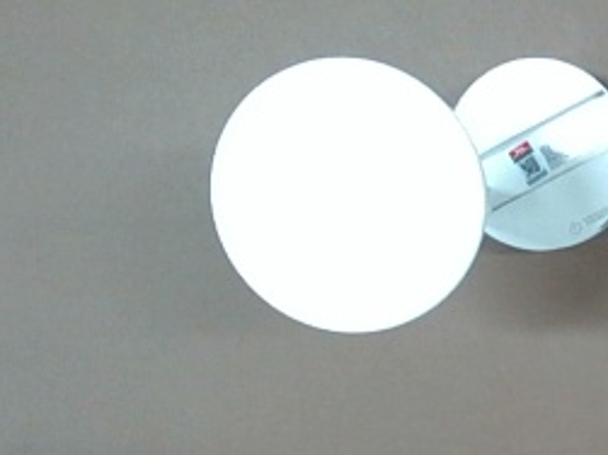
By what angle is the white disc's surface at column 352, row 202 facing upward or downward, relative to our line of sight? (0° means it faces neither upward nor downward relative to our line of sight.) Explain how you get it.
Normal (right, down, forward): [-0.29, -0.01, -0.96]
Result: Upward by 2 deg.
